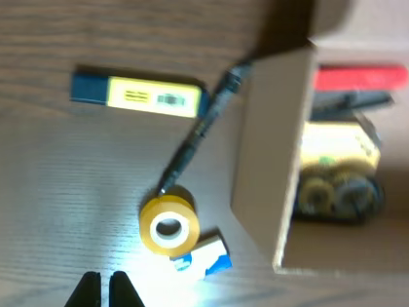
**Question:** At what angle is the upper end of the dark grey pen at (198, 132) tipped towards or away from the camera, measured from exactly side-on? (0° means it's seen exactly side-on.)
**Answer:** 1 deg towards

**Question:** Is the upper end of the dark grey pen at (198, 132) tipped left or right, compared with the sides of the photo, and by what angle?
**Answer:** 33 deg right

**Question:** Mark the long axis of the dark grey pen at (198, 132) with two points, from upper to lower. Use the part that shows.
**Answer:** (244, 62) and (157, 194)

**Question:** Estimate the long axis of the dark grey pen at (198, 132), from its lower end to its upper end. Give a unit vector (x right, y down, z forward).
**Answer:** x=0.54, y=-0.84, z=-0.07

